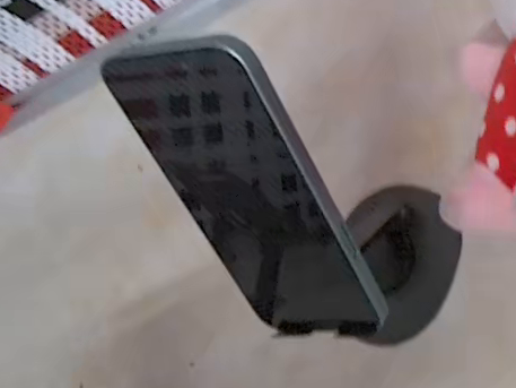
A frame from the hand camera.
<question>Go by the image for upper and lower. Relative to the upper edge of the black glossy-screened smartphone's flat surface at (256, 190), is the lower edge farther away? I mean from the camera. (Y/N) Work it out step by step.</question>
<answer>Normal (right, down, forward): [-0.51, 0.63, -0.58]
Result: Y</answer>
